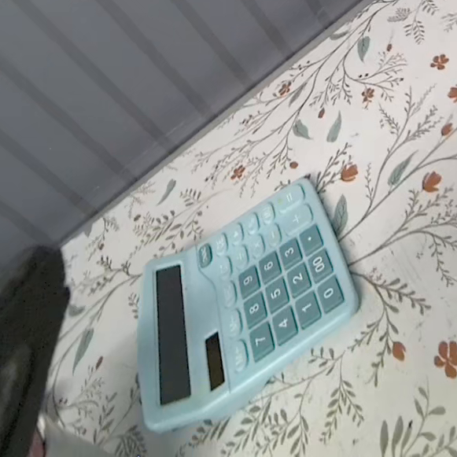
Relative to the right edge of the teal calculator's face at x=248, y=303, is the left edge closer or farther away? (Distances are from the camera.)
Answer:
Farther away
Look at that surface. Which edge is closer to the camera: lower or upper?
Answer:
Lower
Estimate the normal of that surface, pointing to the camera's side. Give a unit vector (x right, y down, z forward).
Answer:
(-0.49, -0.56, -0.67)
